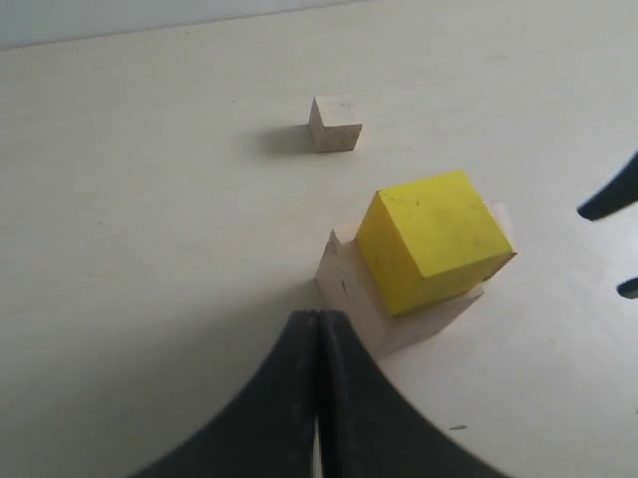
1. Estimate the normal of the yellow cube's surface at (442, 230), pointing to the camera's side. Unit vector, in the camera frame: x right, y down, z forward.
(0.18, -0.48, -0.86)
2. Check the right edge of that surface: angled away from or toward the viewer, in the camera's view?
away from the viewer
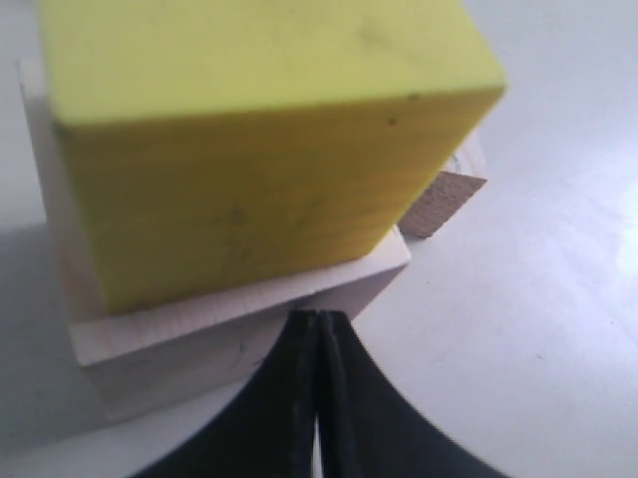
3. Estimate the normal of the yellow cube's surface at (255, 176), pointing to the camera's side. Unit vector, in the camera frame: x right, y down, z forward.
(0.36, 0.86, -0.36)
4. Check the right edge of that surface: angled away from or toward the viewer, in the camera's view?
away from the viewer
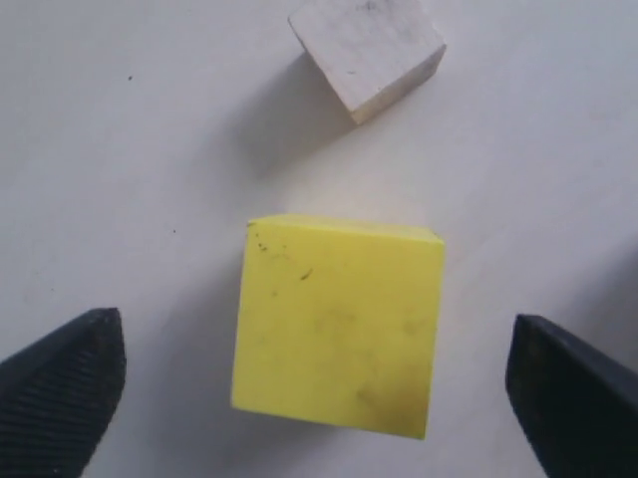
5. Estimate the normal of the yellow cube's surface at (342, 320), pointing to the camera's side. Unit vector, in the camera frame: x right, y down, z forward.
(-0.12, 0.14, -0.98)
